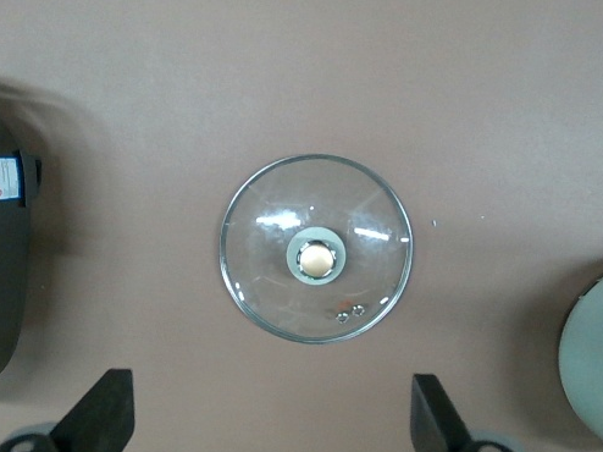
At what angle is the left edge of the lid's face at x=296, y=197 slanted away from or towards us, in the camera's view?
Away from us by 2 degrees.

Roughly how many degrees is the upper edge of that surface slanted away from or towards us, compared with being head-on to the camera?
Towards us by 3 degrees.

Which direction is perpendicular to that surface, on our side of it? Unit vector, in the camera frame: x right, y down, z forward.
[-0.02, 0.12, -0.99]

